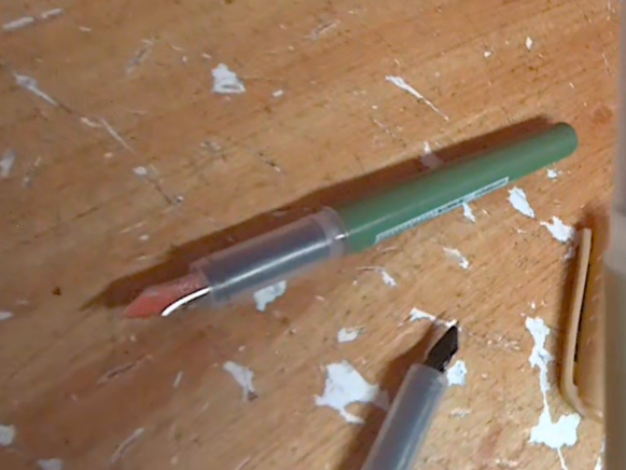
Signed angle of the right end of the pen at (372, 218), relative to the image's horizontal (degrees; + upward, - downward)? 22
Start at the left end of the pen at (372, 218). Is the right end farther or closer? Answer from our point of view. Farther
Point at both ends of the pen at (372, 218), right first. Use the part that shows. (577, 135) and (126, 317)
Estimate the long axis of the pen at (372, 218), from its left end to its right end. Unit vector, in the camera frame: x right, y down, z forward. x=0.86, y=-0.35, z=0.36
